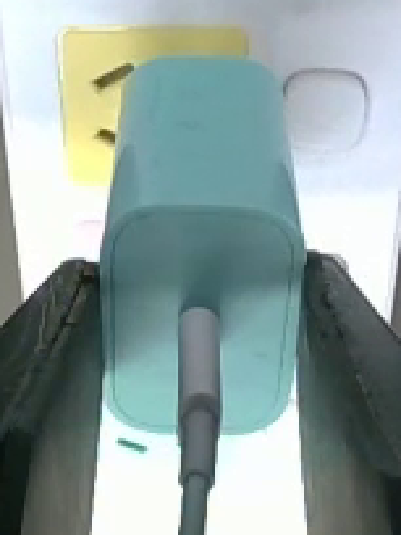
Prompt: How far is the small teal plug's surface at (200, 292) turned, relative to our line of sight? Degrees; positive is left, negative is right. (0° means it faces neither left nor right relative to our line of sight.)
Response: -2

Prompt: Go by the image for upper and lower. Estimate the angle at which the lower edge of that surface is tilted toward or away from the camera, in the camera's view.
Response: 35° away from the camera

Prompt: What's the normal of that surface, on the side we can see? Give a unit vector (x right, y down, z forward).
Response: x=0.03, y=0.56, z=-0.83

